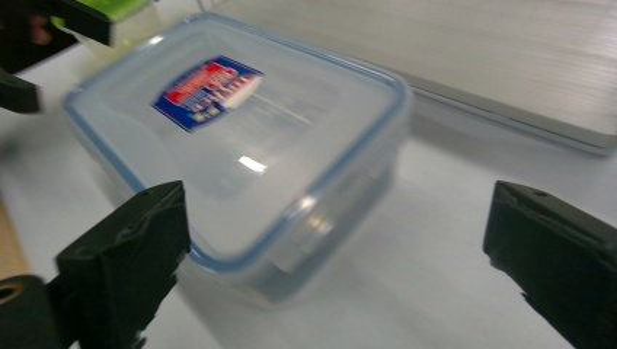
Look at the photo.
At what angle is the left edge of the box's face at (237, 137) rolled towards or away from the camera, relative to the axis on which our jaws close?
11° away from the camera.

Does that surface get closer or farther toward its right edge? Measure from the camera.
Closer.

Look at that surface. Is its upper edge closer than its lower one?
No.

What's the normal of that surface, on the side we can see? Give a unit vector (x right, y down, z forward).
(-0.17, -0.56, -0.81)

